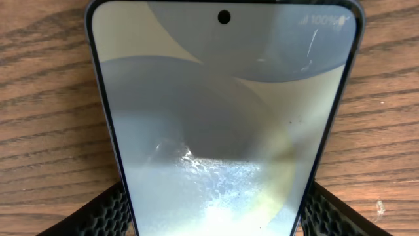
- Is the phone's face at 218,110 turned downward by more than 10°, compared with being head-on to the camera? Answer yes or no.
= Yes
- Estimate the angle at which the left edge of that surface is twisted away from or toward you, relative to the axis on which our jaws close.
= 1° away
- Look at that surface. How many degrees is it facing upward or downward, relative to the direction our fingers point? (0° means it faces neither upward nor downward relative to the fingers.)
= 0°
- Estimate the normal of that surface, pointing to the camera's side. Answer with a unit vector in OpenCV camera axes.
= (-0.02, 0.44, -0.90)
